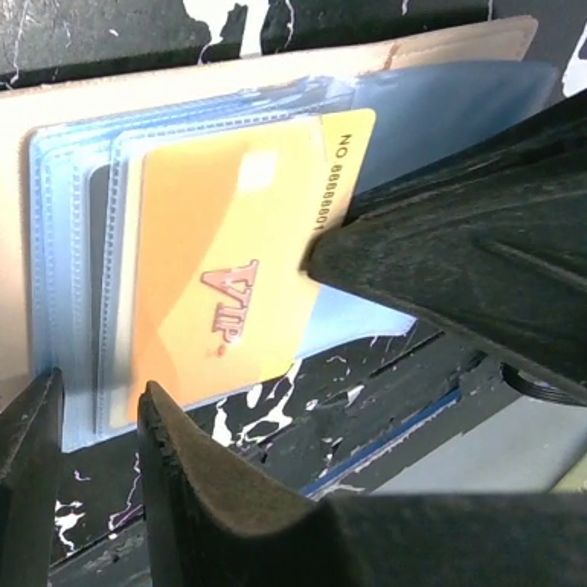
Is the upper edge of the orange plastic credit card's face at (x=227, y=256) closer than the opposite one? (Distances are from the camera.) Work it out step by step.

Normal (right, down, forward): [0.59, 0.60, -0.54]
Result: yes

